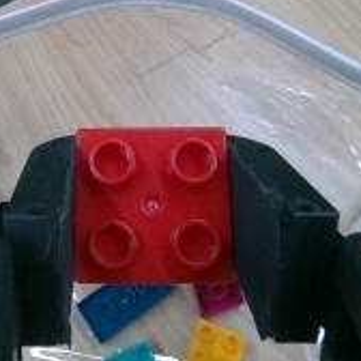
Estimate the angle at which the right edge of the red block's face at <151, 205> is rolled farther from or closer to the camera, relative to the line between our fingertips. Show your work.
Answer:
Normal (right, down, forward): [0.08, -0.05, -1.00]
Line between the fingertips: [0.99, 0.00, 0.16]
Result: 5 degrees closer
